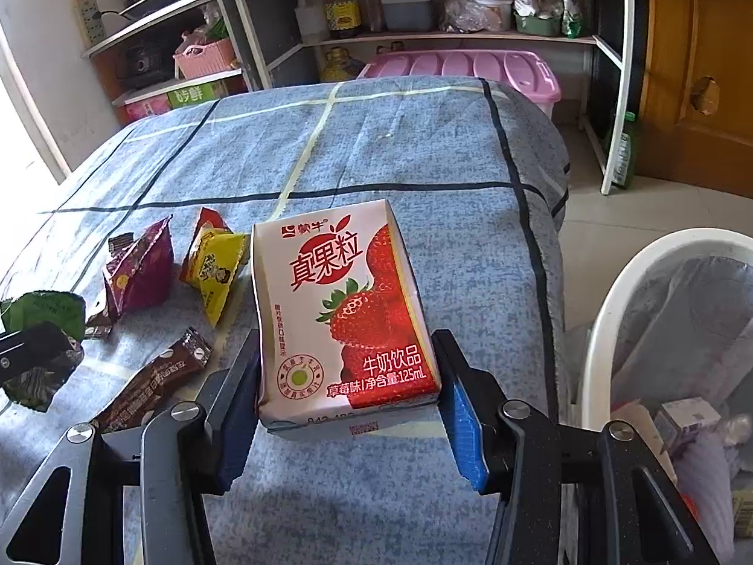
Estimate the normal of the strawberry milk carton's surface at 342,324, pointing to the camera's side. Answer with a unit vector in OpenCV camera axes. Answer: [-0.11, -0.49, -0.87]
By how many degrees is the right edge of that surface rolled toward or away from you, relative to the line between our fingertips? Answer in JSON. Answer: {"direction": "toward", "degrees": 11}
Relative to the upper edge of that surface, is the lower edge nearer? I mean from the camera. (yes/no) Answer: yes
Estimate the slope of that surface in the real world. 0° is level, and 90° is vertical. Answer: 10 degrees
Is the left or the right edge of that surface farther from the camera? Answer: left
